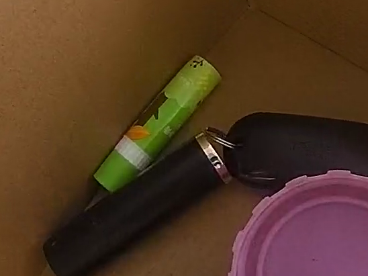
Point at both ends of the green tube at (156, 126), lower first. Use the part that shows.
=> (103, 190) and (210, 63)
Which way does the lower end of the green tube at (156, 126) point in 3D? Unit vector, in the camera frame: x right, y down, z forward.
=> x=-0.65, y=0.76, z=-0.07
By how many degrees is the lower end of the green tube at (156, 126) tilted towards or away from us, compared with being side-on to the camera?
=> 3 deg towards.
